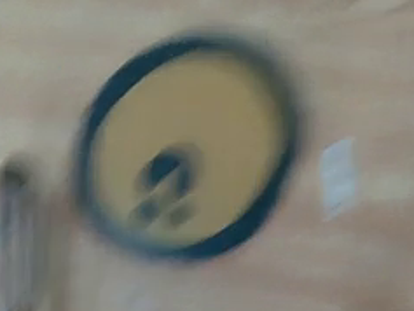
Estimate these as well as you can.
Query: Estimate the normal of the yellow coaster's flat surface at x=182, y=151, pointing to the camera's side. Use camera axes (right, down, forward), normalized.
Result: x=-0.18, y=-0.23, z=-0.96
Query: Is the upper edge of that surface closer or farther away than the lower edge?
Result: farther away
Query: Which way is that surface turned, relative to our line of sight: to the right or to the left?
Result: to the left
